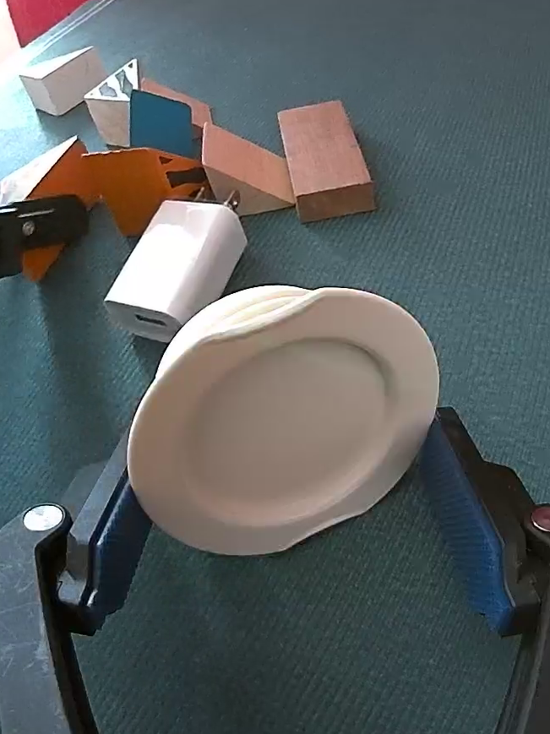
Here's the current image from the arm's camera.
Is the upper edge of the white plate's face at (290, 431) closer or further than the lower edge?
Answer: closer
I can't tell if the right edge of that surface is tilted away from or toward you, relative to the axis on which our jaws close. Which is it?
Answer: away
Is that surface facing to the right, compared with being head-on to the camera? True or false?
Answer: true
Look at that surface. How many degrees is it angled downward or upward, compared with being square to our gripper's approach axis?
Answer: down by 2°
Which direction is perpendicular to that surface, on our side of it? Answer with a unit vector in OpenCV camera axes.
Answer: (0.32, 0.42, -0.85)
